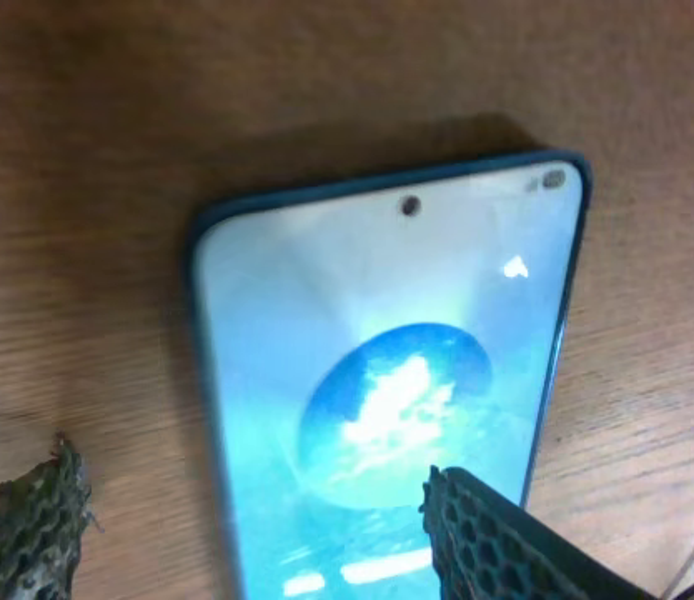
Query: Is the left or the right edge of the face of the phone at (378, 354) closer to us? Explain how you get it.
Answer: Normal (right, down, forward): (0.40, 0.43, -0.81)
Result: left
